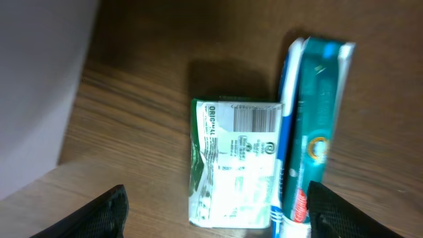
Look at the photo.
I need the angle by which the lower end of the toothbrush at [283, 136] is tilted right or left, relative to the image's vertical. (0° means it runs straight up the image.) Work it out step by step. Ends: lower [272, 237]; upper [294, 38]
Result: 6 degrees left
